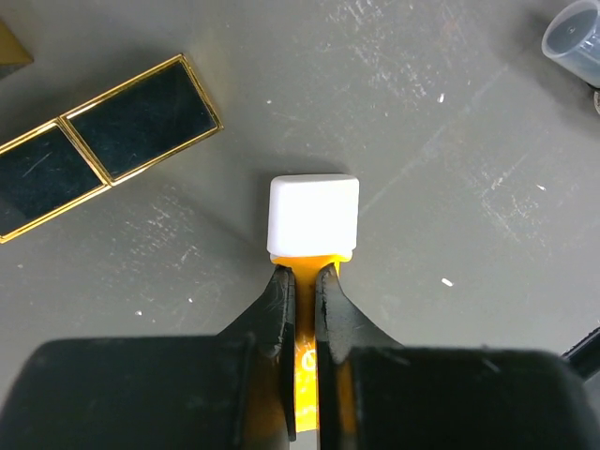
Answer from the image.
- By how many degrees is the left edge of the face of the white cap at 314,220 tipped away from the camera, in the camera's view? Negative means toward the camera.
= -11
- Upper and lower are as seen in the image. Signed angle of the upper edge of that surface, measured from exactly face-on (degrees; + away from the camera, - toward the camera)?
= -2
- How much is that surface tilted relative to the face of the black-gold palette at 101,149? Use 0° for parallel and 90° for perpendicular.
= 22°
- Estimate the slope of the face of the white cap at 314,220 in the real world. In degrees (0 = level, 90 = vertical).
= 23°
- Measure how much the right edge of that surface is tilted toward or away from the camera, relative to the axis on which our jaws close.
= away from the camera by 11°
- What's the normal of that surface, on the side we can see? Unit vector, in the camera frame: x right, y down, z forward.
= (0.15, 0.05, -0.99)
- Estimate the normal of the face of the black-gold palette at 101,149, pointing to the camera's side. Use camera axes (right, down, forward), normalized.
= (0.21, 0.42, -0.88)
